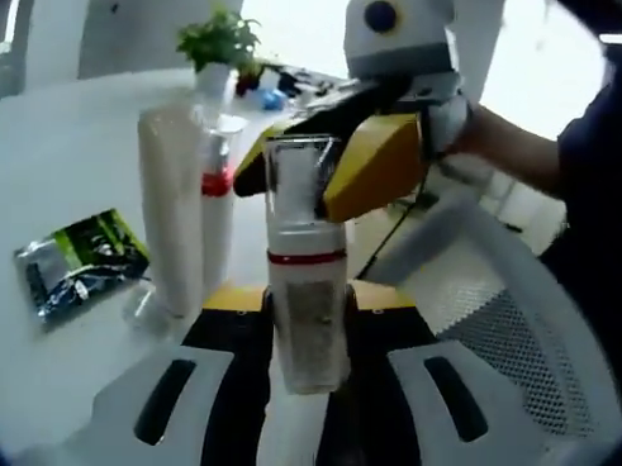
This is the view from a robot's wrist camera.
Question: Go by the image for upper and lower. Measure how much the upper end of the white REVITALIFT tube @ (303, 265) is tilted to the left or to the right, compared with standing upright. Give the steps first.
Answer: Ends: upper (290, 135); lower (316, 393)
Axis, lower to upper (right, down, forward): x=-0.08, y=-0.94, z=-0.32
Up: x=0.26, y=-0.77, z=-0.59
Result: left by 24 deg

